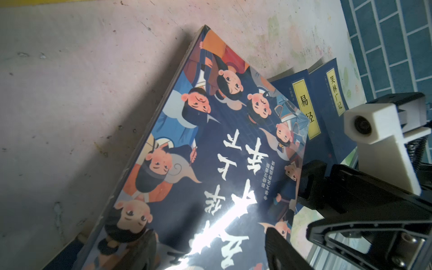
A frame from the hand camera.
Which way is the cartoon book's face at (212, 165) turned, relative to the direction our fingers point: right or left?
right

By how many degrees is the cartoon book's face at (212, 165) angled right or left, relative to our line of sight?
right by 29°

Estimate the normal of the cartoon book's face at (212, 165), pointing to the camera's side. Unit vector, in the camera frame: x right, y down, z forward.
x=0.50, y=-0.22, z=-0.84

